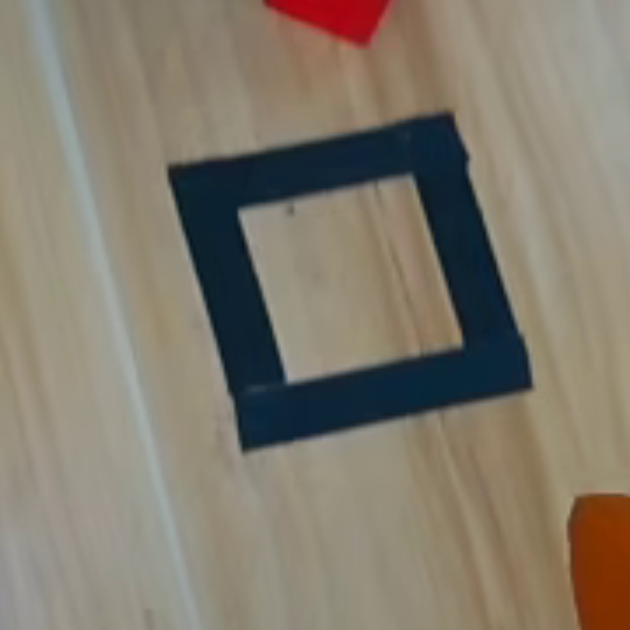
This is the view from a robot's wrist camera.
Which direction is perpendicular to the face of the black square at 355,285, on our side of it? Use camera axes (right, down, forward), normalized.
(0.20, -0.29, -0.94)

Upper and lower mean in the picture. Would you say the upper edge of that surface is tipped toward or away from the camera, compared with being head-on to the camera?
Away.

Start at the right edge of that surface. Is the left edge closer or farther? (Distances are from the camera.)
Closer.

